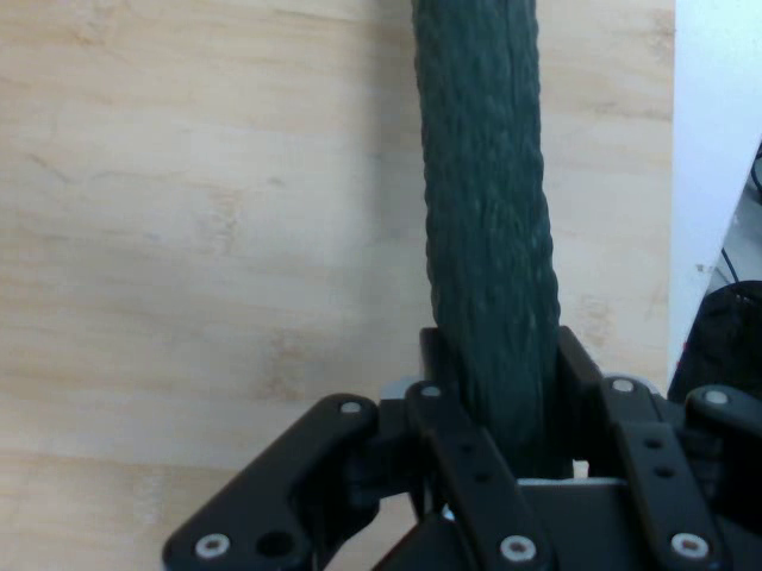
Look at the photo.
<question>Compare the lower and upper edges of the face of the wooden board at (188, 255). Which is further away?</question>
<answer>Upper</answer>
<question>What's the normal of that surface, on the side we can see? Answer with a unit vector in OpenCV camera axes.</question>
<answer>[0.08, -0.23, -0.97]</answer>
